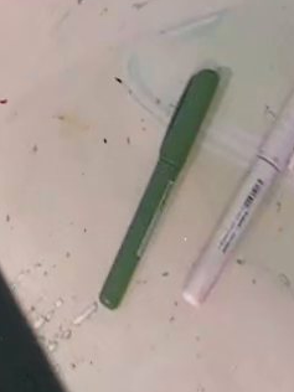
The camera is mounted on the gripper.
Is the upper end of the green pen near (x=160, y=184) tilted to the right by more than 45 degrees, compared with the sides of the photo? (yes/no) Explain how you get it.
Ends: upper (x=210, y=66); lower (x=106, y=307)
Result: no
